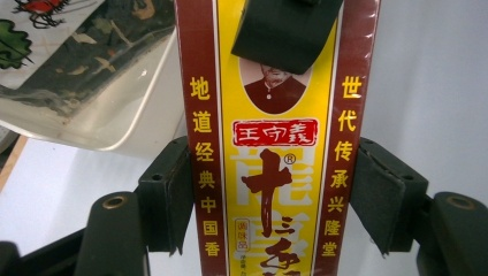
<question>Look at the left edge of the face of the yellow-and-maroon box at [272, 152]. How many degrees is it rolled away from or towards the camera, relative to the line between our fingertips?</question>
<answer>0 deg.</answer>
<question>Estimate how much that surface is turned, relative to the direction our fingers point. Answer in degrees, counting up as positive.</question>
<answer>0</answer>
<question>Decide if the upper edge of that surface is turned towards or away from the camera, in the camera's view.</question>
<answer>Towards the camera.</answer>
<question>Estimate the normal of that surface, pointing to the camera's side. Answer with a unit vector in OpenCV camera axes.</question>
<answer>x=0.00, y=0.31, z=-0.95</answer>
